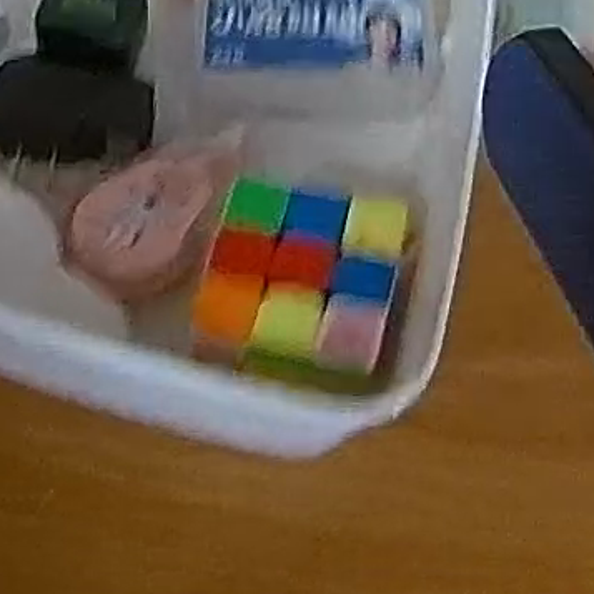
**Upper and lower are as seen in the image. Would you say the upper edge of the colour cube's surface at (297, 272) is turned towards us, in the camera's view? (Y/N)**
N

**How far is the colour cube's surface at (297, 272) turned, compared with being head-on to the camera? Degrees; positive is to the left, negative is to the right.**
-5

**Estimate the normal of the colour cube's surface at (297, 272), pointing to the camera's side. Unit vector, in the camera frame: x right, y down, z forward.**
(0.09, -0.37, -0.92)

